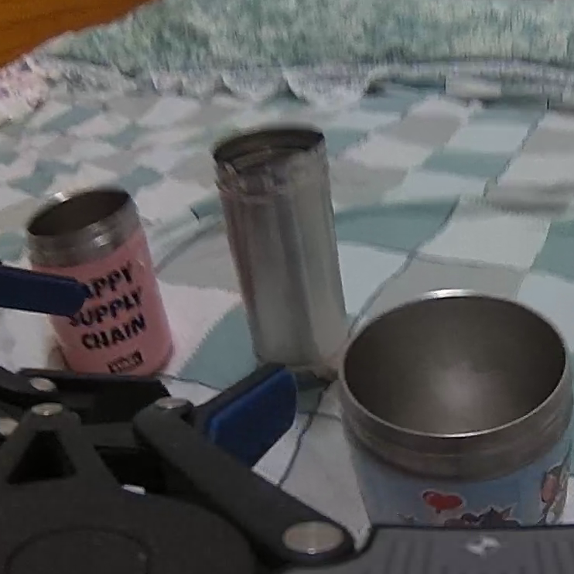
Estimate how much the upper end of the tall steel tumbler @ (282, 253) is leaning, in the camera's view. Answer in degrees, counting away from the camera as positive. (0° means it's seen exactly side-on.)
-30
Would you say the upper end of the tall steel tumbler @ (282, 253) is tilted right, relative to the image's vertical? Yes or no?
no
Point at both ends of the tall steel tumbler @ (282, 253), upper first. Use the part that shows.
(264, 128) and (307, 377)
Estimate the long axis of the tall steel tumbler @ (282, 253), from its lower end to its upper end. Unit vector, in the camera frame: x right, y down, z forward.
x=-0.16, y=-0.84, z=-0.52
